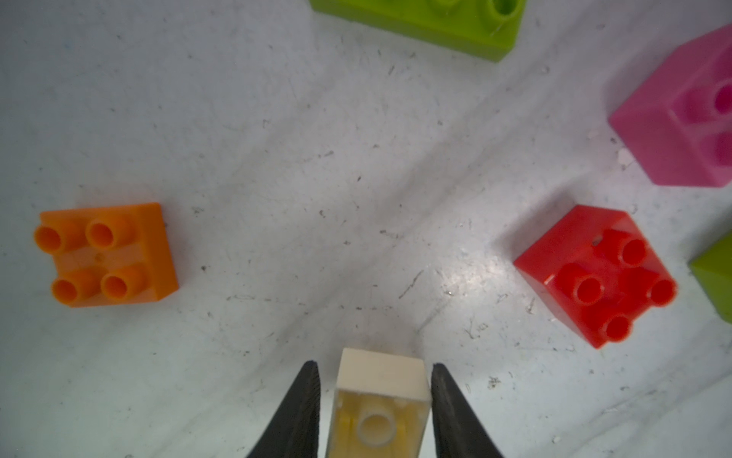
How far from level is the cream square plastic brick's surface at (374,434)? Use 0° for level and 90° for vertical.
3 degrees
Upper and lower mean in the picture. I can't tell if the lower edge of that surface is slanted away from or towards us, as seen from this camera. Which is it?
away
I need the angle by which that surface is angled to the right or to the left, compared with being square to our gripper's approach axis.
2 degrees right
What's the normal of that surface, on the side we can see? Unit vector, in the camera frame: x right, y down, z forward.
x=-0.02, y=0.15, z=-0.99
